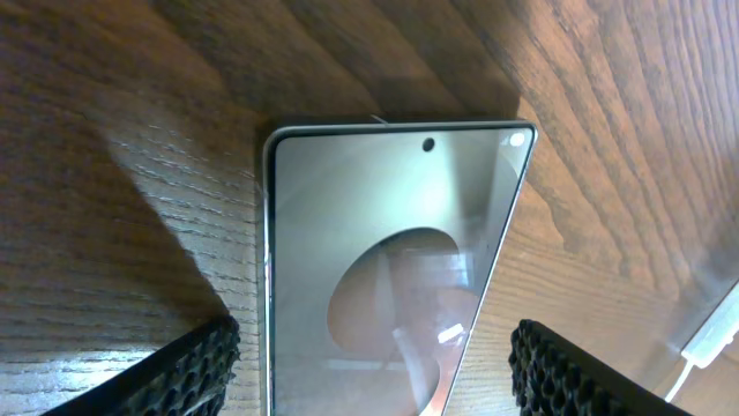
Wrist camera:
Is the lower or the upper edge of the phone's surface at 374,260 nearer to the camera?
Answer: Upper
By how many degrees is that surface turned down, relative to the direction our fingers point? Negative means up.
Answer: 5
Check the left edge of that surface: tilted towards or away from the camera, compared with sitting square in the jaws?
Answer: Towards
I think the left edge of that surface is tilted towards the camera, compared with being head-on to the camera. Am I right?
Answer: Yep
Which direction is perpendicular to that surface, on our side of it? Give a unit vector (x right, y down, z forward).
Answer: [0.45, 0.46, -0.76]
